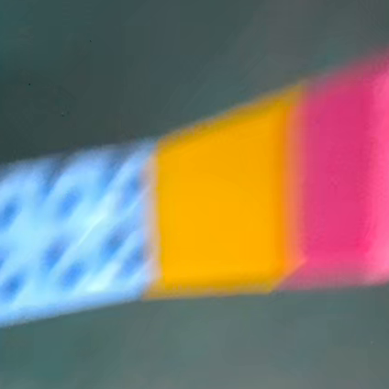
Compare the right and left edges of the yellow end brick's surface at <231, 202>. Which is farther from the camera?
the left edge
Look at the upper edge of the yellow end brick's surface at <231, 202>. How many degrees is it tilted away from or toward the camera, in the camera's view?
0 degrees
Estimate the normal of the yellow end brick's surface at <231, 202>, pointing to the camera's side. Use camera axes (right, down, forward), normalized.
(-0.73, 0.00, -0.68)
